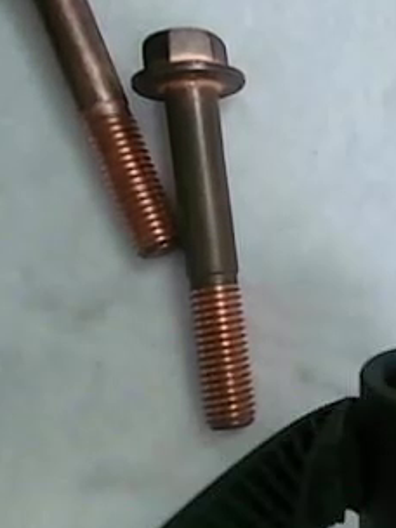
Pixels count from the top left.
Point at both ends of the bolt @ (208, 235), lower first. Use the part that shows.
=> (231, 428) and (184, 28)
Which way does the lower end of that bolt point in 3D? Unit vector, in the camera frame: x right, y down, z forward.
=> (0.10, 0.99, -0.05)
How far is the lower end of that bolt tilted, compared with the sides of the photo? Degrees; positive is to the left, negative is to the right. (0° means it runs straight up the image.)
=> -7
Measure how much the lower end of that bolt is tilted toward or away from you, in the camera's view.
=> 5 degrees toward me
